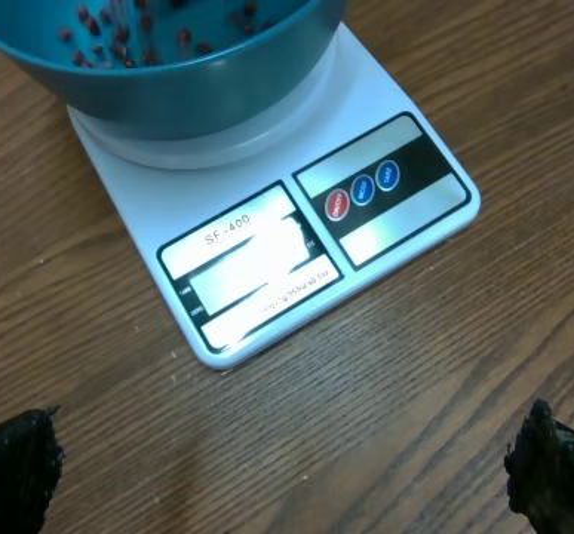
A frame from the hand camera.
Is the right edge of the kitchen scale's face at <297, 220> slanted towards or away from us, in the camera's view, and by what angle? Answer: 0 deg
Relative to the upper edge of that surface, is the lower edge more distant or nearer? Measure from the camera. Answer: nearer
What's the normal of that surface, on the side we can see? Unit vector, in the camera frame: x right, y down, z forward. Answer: x=-0.02, y=-0.26, z=-0.96
